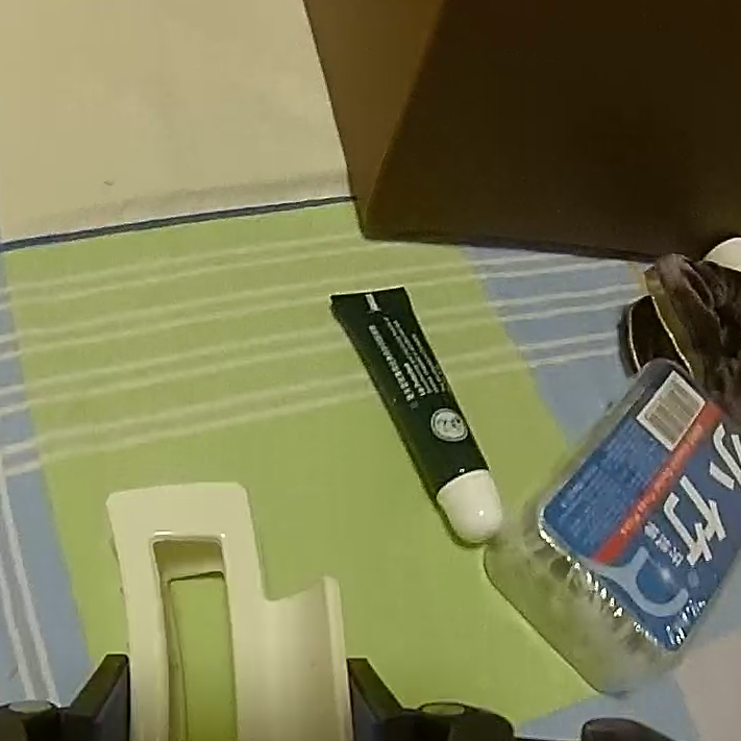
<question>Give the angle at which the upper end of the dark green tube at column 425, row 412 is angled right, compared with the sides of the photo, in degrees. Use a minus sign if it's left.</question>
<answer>-25</answer>
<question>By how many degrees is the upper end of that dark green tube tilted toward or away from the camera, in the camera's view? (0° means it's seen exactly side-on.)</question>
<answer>29° away</answer>
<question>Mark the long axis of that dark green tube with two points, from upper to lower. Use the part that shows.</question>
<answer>column 361, row 280 and column 484, row 545</answer>
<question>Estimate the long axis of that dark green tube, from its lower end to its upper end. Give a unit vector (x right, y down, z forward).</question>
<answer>x=-0.34, y=-0.77, z=0.54</answer>
